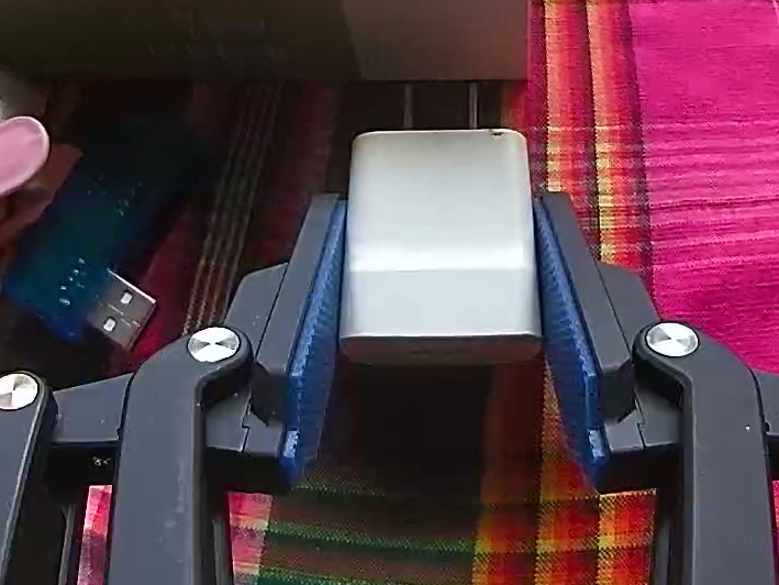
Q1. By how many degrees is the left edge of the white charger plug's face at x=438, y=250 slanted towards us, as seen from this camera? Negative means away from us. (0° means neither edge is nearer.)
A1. -1

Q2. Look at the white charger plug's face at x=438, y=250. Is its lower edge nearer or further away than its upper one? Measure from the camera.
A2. Nearer

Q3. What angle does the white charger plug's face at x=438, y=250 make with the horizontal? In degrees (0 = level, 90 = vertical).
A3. 5 deg

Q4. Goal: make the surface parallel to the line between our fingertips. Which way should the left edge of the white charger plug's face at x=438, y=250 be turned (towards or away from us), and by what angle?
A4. Turn it 1 deg towards us

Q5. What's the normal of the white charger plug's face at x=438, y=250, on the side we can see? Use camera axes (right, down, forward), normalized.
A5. (-0.07, -0.31, -0.95)

